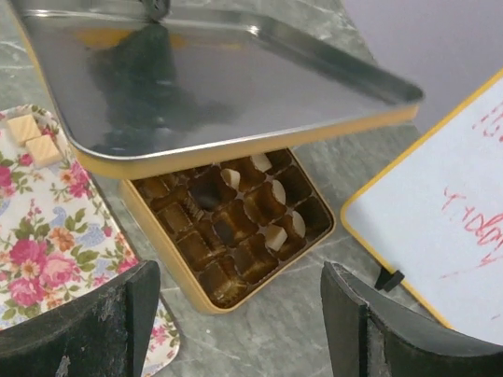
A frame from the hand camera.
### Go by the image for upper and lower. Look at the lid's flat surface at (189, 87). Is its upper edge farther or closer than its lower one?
Farther

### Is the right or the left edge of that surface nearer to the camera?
Left

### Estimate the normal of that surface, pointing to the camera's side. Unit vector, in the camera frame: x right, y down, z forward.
x=0.16, y=-0.83, z=-0.54

